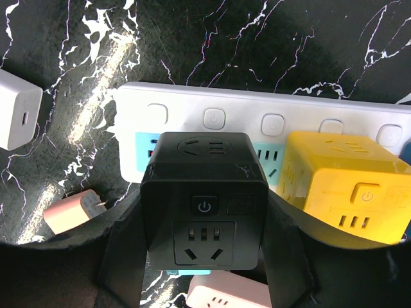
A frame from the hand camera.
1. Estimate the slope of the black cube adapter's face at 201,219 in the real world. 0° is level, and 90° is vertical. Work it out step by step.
Normal (right, down, forward): x=0.00, y=0.35, z=-0.94
Up: x=-0.07, y=0.37, z=-0.93
Result: 5°.
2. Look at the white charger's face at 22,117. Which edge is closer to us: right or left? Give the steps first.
Normal (right, down, forward): x=0.90, y=0.43, z=0.10
Result: Left.
